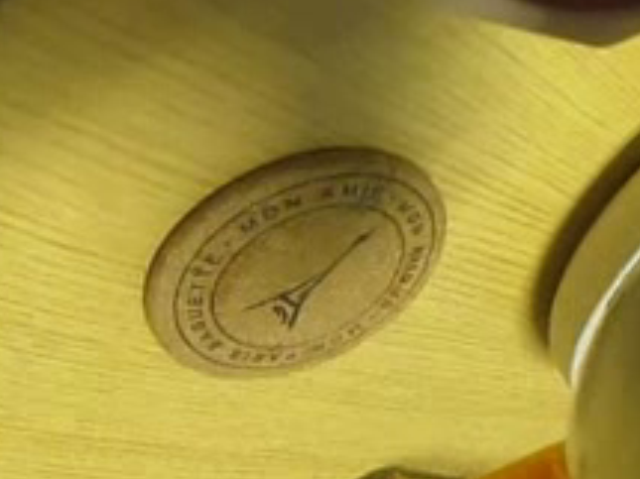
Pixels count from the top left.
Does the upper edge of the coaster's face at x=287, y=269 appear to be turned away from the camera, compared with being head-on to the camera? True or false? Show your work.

Normal (right, down, forward): (0.45, 0.62, -0.65)
Result: false

